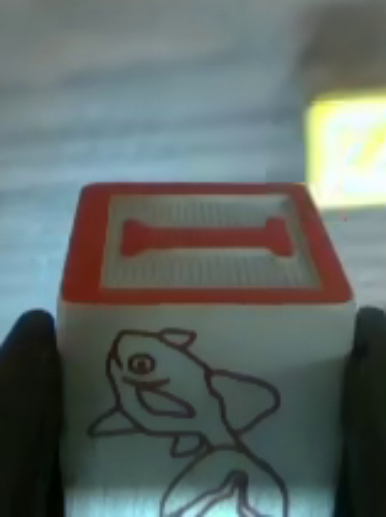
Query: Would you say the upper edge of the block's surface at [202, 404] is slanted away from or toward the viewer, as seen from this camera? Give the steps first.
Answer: Normal (right, down, forward): x=0.04, y=0.40, z=-0.92
Result: Toward the viewer
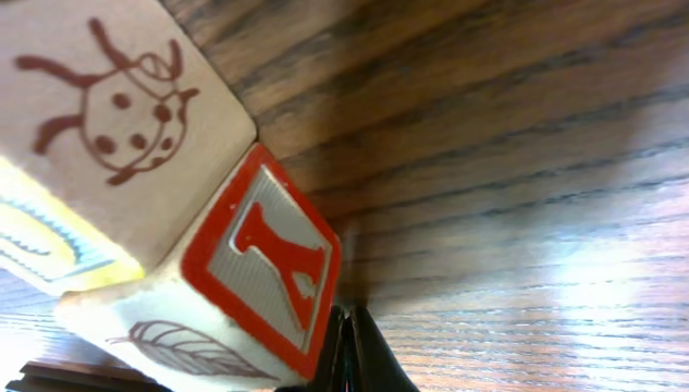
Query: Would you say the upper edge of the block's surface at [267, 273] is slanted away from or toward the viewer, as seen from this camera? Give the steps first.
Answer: Normal (right, down, forward): x=0.86, y=-0.27, z=-0.44
Result: Away from the viewer
